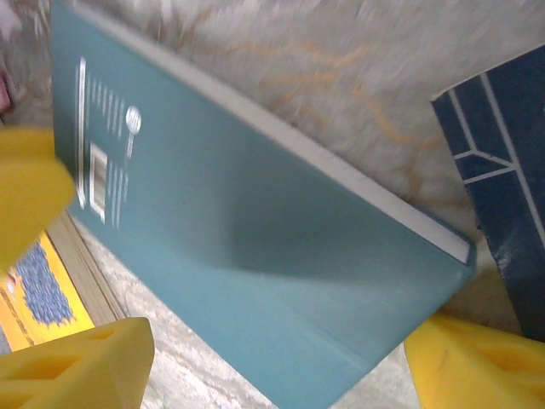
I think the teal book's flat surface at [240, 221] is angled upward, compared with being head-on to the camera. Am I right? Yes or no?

No

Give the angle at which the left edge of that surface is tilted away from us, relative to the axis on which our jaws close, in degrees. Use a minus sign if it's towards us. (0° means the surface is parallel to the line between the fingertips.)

31

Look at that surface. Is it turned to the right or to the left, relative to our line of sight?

Left

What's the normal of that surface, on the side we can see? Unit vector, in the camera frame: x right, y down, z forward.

[-0.52, 0.33, -0.79]

